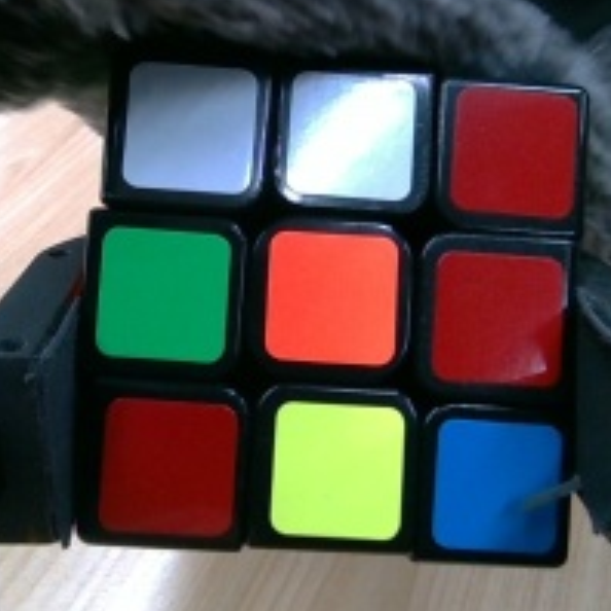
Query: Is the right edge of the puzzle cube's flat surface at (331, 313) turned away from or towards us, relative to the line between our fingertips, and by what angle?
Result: 0°
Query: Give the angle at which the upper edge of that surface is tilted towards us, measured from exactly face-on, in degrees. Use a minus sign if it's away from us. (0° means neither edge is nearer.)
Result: 1
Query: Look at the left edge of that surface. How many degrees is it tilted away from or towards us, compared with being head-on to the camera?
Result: towards us by 8°
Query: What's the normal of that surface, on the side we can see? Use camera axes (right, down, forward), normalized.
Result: (0.10, 0.00, -1.00)
